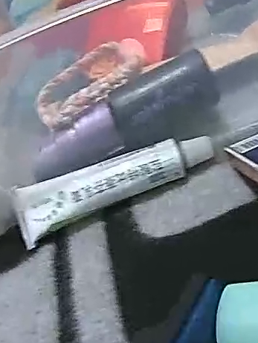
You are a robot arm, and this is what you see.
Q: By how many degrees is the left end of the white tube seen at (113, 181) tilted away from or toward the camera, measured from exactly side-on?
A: Away by 6 degrees.
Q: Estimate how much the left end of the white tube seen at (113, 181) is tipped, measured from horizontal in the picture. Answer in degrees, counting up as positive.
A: -22
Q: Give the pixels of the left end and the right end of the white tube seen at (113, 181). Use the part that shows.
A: (17, 222) and (212, 143)
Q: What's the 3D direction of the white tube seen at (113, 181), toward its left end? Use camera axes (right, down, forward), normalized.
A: [-0.93, 0.35, 0.05]
